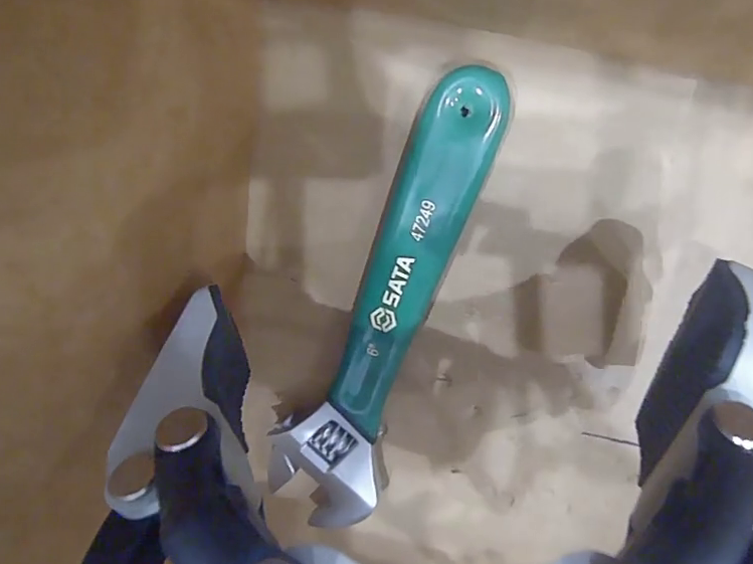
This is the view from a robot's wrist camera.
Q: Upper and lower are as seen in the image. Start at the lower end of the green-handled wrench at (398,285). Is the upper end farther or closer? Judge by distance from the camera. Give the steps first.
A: Ends: upper (485,65); lower (304,521)
Axis, lower to upper (right, down, forward): (0.32, -0.87, -0.38)
Result: Closer.
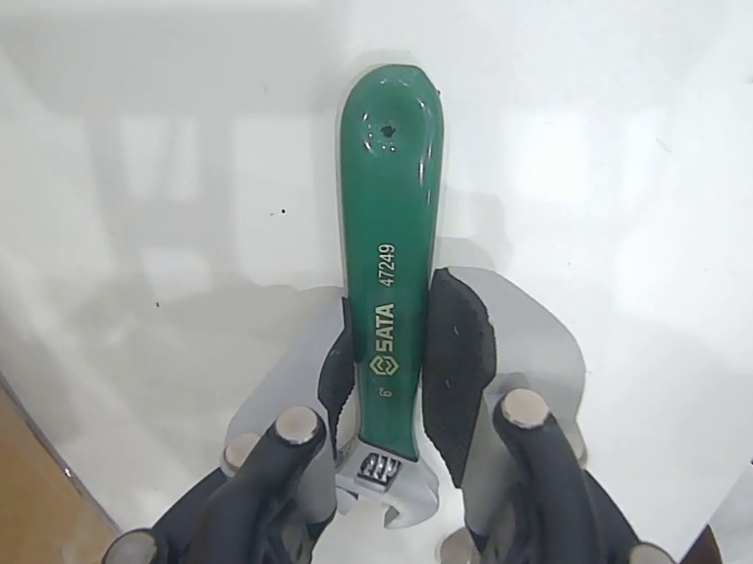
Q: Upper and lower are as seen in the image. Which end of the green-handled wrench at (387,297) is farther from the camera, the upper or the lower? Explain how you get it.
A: Ends: lower (382,526); upper (391,65)
Axis, upper to lower (right, down, forward): (0.00, 0.87, 0.50)
Result: Lower.
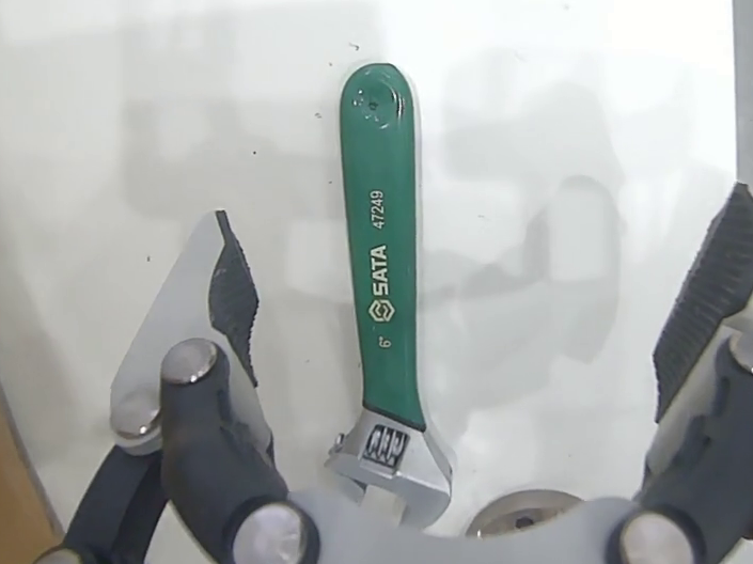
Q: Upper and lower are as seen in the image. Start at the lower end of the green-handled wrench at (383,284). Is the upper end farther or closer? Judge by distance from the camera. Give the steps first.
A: Ends: upper (378,64); lower (388,532)
Axis, lower to upper (right, down, forward): (-0.04, -0.92, -0.38)
Result: Closer.
